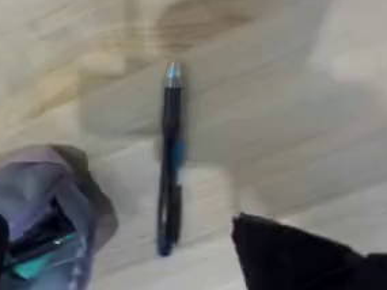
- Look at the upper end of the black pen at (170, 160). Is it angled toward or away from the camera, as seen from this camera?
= Toward.
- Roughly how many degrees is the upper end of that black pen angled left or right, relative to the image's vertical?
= 2° right.
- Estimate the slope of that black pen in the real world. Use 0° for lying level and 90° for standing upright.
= 1°.
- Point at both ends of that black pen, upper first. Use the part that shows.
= (173, 62) and (168, 255)
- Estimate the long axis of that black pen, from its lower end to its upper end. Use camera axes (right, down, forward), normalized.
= x=0.04, y=-0.96, z=-0.29
